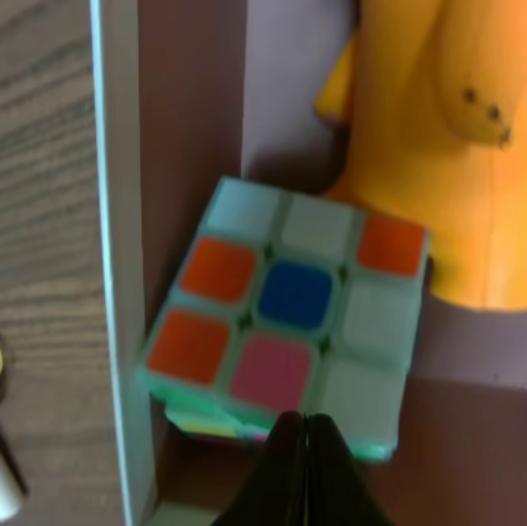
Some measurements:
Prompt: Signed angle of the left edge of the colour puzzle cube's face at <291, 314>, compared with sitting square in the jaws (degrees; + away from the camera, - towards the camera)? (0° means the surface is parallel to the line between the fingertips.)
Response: -1

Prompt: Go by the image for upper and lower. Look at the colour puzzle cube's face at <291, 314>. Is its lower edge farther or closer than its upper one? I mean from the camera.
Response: closer

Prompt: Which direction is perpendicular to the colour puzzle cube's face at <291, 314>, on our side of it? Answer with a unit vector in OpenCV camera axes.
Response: (-0.06, -0.39, -0.92)

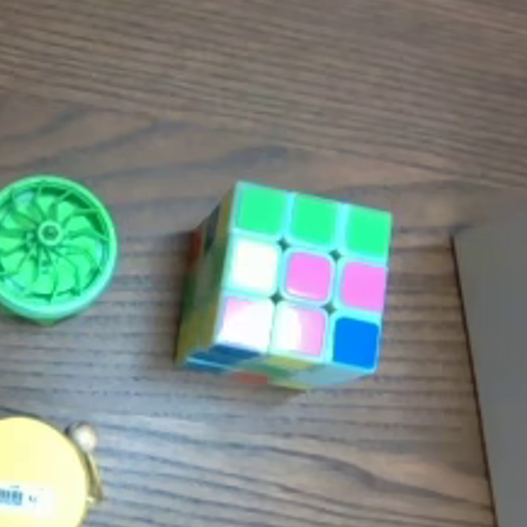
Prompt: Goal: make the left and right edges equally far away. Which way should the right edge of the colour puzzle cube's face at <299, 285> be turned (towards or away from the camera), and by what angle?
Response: turn it towards the camera by 22 deg

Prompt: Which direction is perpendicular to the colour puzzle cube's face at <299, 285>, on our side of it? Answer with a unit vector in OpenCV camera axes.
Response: (0.33, -0.25, -0.91)

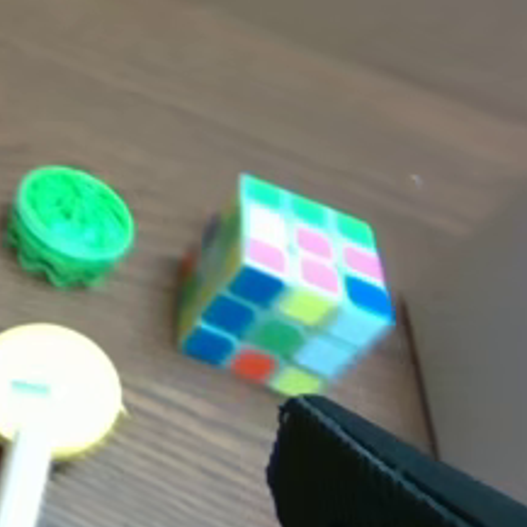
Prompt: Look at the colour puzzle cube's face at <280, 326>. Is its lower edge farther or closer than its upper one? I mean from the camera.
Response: farther

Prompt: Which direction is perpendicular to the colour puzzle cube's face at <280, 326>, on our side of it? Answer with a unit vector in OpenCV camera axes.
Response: (0.00, 0.67, -0.74)

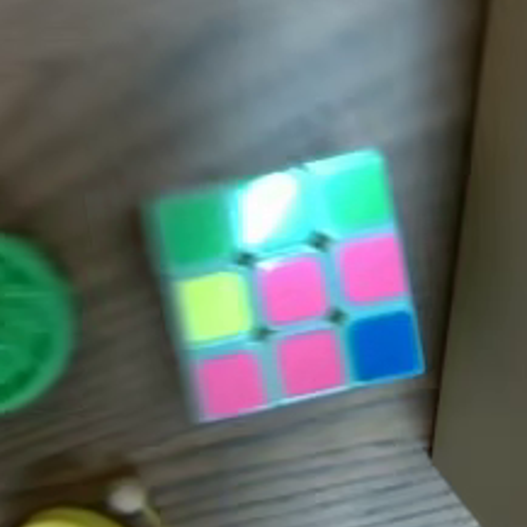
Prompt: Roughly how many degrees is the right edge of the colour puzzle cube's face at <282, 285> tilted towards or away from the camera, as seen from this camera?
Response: away from the camera by 7 deg

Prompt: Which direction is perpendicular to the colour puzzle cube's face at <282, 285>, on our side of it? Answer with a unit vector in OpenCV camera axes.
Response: (0.09, 0.13, -0.99)

